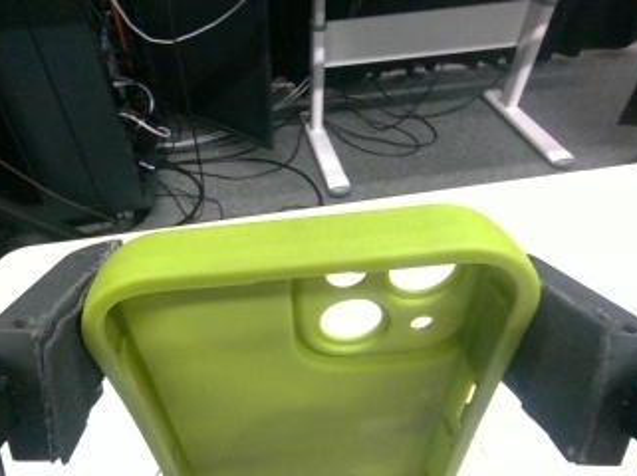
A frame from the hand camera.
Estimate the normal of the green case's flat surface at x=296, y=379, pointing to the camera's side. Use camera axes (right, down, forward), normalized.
[0.14, 0.58, -0.80]
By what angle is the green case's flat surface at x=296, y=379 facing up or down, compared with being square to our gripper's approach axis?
down by 17 degrees
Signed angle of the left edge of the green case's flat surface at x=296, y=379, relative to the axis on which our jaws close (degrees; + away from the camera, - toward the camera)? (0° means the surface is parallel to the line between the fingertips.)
-1
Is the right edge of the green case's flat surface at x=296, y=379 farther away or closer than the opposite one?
farther away
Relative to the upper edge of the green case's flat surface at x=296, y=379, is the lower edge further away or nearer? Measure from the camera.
further away
